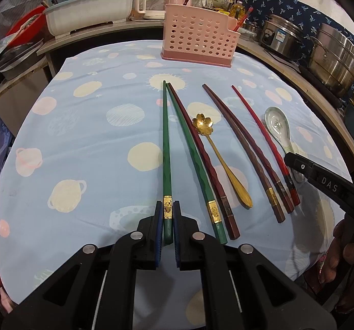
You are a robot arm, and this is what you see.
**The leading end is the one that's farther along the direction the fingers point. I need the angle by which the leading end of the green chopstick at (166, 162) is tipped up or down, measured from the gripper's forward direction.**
Up by 42 deg

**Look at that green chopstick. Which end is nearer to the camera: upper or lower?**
The lower end

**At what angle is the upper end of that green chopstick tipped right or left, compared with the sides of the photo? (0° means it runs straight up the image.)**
Left by 2 deg

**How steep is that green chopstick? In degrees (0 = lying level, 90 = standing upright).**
1 deg

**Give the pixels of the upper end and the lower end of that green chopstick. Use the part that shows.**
(164, 80) and (168, 244)

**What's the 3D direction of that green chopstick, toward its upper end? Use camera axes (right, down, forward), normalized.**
x=-0.06, y=-0.84, z=0.54

